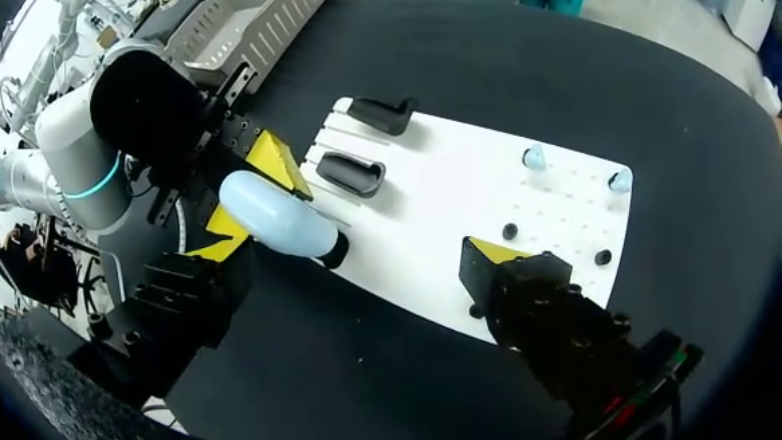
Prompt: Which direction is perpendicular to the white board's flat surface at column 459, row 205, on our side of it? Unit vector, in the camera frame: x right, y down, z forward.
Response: (-0.28, -0.22, -0.94)

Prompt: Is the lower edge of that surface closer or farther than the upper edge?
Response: Closer

